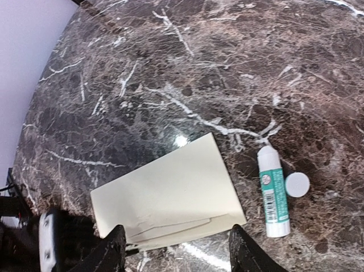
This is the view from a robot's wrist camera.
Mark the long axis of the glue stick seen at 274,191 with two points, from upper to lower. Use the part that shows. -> 266,146 and 279,236
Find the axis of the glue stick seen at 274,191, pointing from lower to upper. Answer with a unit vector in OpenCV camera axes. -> [-0.10, -0.94, 0.32]
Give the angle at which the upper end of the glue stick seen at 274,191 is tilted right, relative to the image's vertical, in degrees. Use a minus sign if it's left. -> -8
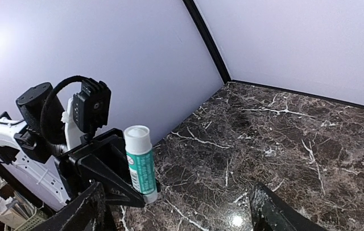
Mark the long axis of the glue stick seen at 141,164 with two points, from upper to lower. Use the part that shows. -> 134,125 and 149,203
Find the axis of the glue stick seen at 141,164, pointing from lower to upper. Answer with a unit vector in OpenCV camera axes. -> [-0.05, -0.92, -0.40]
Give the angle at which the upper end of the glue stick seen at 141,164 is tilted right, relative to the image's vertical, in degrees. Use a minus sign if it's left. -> -11
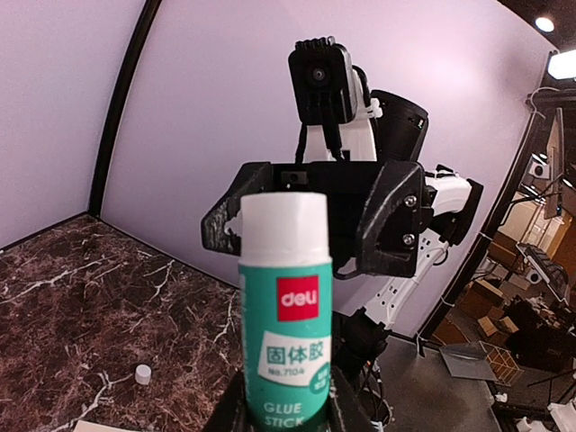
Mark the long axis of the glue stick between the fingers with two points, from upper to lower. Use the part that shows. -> 285,192 and 285,431
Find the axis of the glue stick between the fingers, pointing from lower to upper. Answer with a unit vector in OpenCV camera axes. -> [0.00, -1.00, 0.00]
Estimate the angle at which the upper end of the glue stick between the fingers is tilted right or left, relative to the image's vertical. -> 0°
